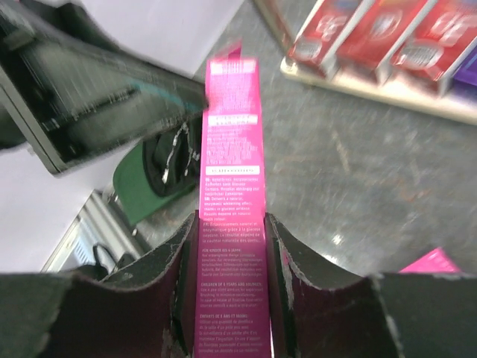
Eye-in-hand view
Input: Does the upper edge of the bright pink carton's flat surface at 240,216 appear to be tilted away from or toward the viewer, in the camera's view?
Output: Away.
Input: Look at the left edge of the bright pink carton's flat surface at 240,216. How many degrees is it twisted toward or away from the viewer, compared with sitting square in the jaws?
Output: 2 deg away.
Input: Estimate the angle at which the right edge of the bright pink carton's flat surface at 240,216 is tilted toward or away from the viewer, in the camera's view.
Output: 2 deg toward.
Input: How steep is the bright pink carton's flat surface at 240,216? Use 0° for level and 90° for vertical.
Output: 29 deg.
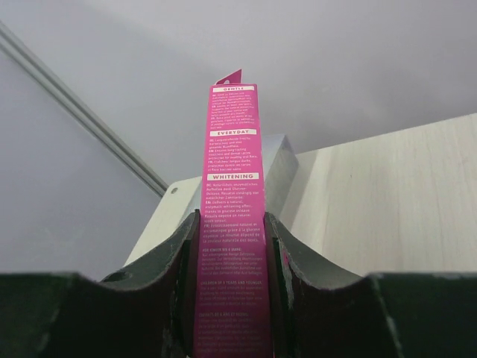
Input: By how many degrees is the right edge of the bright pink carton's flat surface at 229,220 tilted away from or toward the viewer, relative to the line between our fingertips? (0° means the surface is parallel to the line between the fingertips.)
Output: 5 deg toward.
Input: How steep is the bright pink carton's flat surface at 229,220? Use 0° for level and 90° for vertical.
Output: 33 deg.
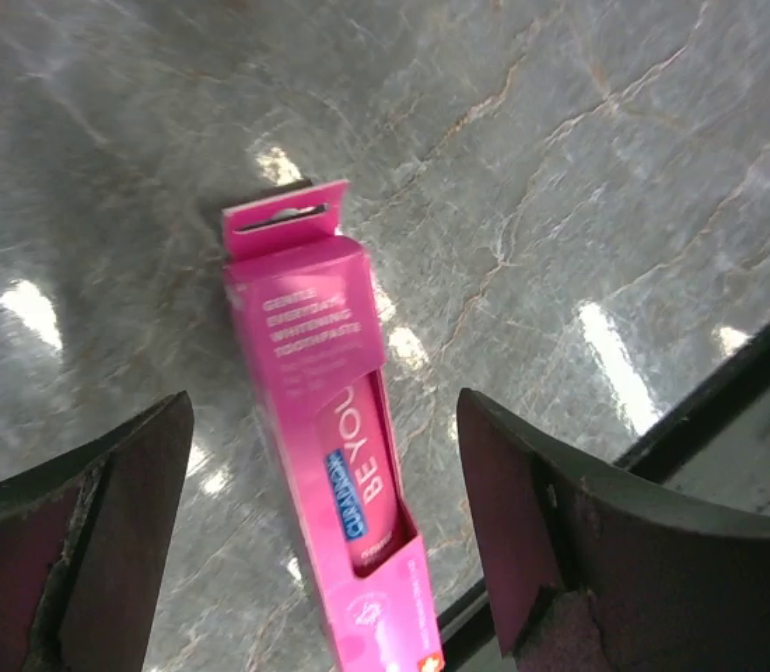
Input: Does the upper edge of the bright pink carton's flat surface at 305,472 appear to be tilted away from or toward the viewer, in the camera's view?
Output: Toward.
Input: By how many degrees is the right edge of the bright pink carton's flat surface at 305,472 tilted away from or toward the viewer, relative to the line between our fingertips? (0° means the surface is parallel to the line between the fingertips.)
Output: 18 deg away.
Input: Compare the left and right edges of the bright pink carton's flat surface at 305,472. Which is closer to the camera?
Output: Left.
